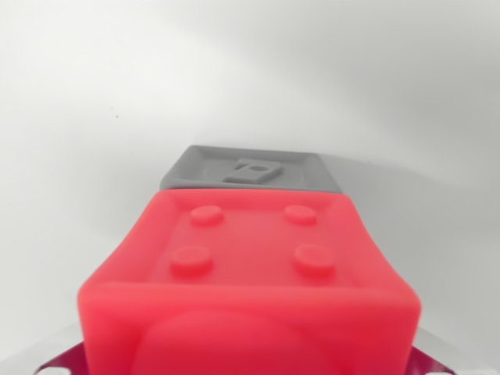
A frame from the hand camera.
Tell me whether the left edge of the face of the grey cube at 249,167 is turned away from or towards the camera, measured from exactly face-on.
towards
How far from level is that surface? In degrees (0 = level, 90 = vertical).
90 degrees
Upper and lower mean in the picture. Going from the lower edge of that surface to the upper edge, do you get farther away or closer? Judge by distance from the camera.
farther away
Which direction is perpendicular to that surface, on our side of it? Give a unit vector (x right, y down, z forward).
[0.11, -0.95, -0.28]
